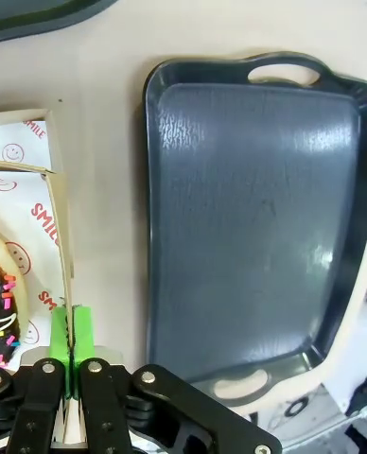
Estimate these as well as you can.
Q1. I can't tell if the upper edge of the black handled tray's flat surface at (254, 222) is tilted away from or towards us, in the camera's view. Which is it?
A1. towards

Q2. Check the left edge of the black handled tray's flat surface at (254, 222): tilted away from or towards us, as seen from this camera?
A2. towards

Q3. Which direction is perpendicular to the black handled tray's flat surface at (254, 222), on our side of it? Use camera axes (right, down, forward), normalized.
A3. x=0.36, y=0.38, z=-0.85

